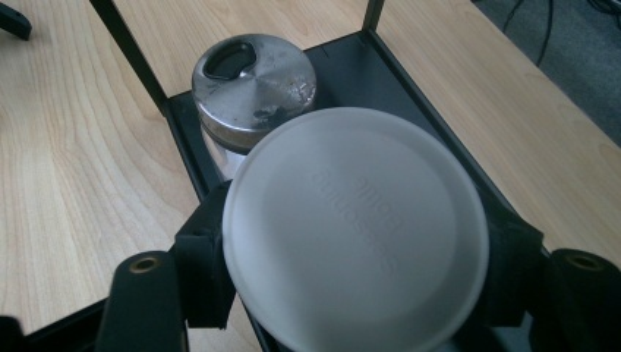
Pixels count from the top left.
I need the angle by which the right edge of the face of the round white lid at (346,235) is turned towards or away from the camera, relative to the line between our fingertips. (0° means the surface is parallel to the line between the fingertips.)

0°.

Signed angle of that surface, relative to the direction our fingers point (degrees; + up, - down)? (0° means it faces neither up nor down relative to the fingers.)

41

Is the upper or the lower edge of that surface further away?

Upper.

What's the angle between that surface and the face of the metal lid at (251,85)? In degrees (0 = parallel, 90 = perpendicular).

4°.

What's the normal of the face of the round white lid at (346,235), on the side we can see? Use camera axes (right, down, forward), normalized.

[0.01, -0.40, -0.92]

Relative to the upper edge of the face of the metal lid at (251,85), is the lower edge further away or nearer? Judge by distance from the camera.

Nearer.

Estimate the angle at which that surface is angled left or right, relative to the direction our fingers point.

Right by 5°.

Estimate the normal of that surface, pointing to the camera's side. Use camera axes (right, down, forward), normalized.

[0.07, -0.39, -0.92]

